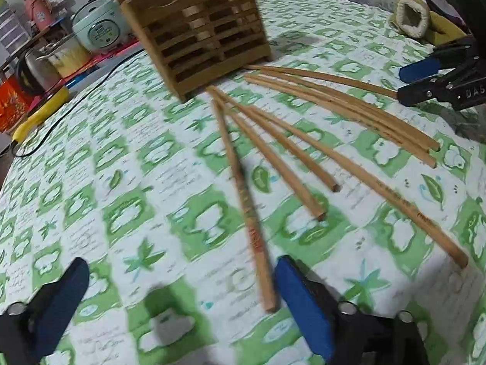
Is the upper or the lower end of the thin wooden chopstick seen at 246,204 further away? Upper
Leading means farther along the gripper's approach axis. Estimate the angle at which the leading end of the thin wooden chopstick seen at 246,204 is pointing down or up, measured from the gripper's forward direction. Up by 33°
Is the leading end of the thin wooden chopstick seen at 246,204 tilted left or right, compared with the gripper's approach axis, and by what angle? Left by 4°
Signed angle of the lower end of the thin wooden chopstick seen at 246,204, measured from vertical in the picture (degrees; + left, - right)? -16
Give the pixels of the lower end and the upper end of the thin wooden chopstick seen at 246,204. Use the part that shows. 272,311 and 212,99
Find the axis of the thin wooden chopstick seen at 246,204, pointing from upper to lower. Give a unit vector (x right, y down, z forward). [0.22, 0.71, -0.66]
